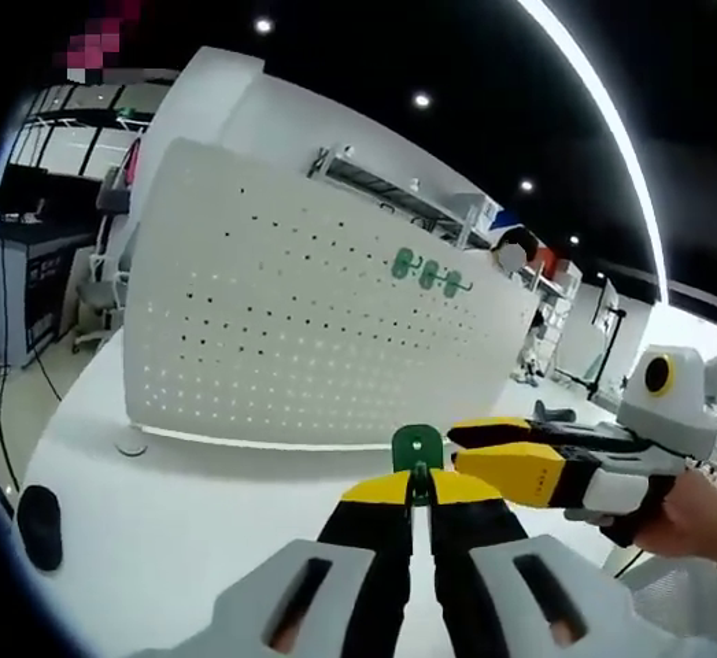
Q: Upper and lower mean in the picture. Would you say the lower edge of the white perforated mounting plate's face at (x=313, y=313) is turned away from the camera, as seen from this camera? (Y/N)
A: Y
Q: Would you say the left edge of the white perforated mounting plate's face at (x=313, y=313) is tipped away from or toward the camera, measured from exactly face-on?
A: toward the camera
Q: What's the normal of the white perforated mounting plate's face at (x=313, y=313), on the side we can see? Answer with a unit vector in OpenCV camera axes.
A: [0.38, 0.32, -0.87]
